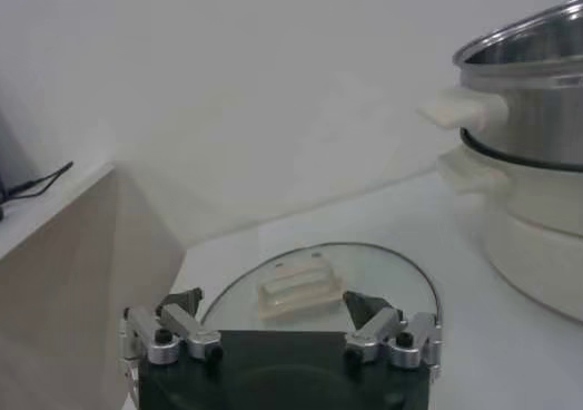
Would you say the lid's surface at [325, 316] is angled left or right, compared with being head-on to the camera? Left.
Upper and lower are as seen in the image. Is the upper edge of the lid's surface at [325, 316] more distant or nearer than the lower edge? More distant.
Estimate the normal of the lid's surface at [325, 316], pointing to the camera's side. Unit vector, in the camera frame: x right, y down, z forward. x=-0.29, y=-0.86, z=-0.43
